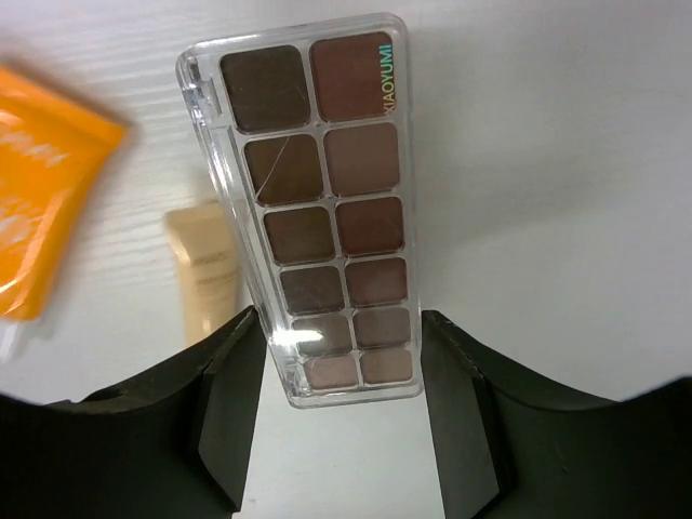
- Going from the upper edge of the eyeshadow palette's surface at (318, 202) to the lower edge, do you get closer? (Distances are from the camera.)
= Nope.
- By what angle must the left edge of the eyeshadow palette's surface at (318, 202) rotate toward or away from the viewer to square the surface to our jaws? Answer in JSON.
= {"turn": "away", "degrees": 2}
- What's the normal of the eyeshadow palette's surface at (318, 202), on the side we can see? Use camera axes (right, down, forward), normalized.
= (0.03, 0.58, -0.82)
